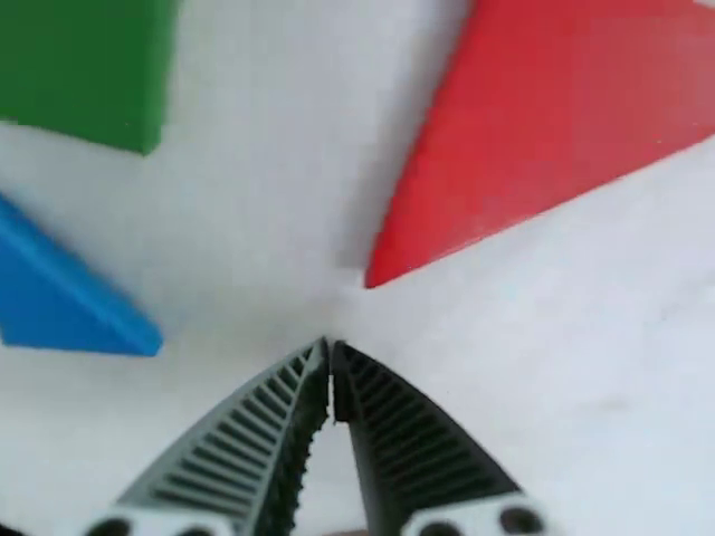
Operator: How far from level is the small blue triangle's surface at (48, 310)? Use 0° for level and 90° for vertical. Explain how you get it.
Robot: Normal (right, down, forward): [-0.01, 0.42, -0.91]
Up: [0.01, 0.46, -0.89]
Result: 3 deg
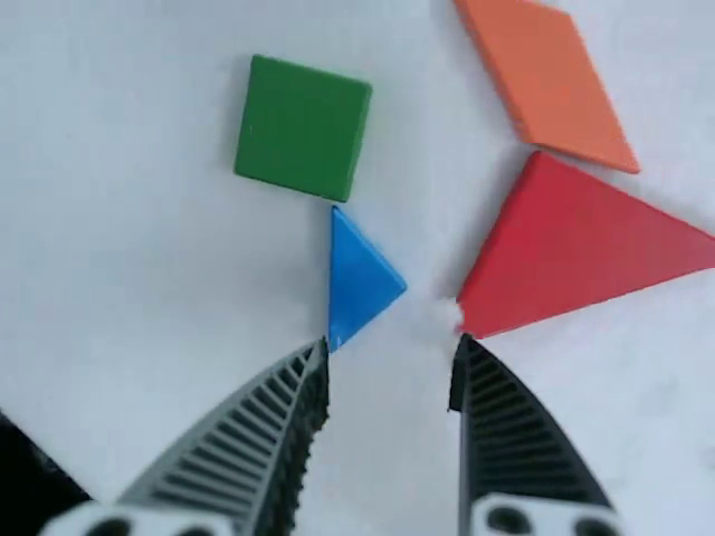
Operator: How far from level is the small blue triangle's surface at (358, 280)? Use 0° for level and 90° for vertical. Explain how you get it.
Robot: Normal (right, down, forward): [-0.09, 0.23, -0.97]
Up: [-0.06, 0.20, -0.98]
Result: 3 deg
